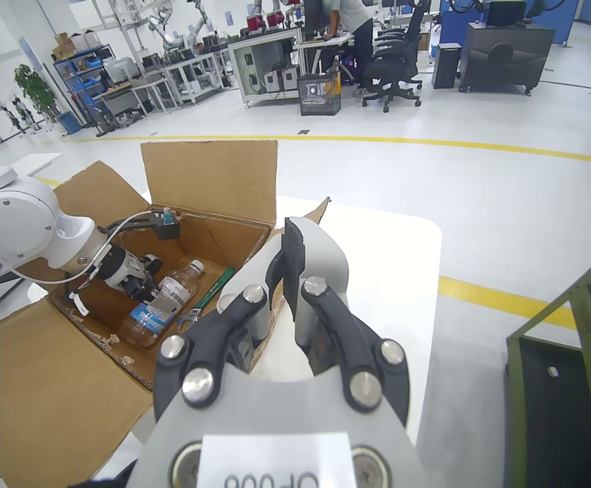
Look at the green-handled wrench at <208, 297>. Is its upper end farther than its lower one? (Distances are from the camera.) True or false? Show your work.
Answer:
Ends: upper <233, 268>; lower <180, 329>
Axis, lower to upper (right, down, forward): x=0.48, y=-0.68, z=0.56
Result: True.
